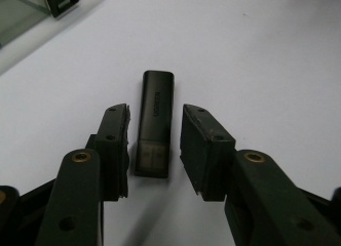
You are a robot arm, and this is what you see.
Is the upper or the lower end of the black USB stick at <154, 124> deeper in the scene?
upper

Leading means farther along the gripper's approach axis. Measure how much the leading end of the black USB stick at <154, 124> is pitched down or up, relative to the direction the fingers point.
up by 45°

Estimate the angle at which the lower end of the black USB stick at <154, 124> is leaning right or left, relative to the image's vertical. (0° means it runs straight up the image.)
left by 5°

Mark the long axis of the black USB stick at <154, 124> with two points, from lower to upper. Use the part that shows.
<150, 176> and <159, 71>

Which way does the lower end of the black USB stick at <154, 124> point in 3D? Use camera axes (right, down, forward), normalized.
(-0.04, 0.88, -0.48)

